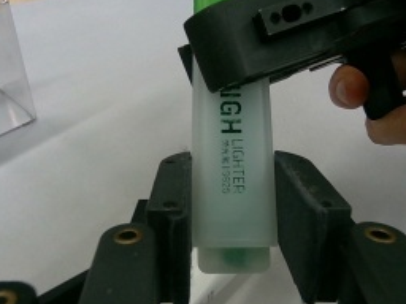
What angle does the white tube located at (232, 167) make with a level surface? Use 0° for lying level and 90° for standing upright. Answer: 41 deg
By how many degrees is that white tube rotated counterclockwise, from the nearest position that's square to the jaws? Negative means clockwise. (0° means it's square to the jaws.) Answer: -2
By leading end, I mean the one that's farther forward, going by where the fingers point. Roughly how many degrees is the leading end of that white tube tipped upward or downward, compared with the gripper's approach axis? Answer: up by 67 deg
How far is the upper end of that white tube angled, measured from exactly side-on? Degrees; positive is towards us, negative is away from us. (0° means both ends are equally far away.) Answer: -5
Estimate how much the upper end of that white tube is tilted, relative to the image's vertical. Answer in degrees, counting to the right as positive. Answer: 2
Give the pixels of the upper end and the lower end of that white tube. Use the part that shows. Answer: (235, 63) and (229, 272)
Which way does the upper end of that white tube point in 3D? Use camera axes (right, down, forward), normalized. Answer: [0.04, -0.99, 0.12]
